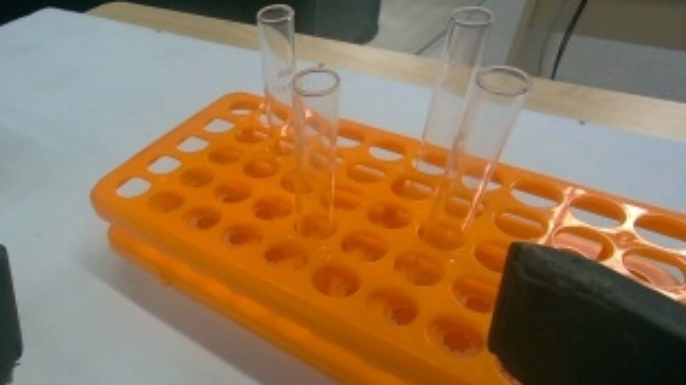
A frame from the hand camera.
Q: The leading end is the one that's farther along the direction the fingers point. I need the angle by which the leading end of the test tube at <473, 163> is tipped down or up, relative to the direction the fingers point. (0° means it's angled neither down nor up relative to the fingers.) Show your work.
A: Ends: lower <445, 250>; upper <505, 67>
Axis, upper to lower (right, down, forward): [-0.01, 0.67, 0.74]
Fingers: [-0.25, -0.17, 0.95]
Result: down by 53°
